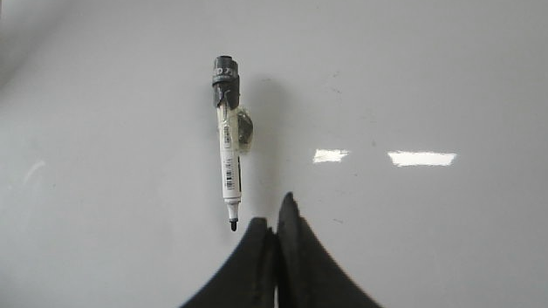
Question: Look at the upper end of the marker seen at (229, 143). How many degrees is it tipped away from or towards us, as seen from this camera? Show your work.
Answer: Ends: upper (225, 56); lower (233, 230)
Axis, lower to upper (right, down, forward): [-0.05, -1.00, 0.03]
Result: Away from us by 4 deg.

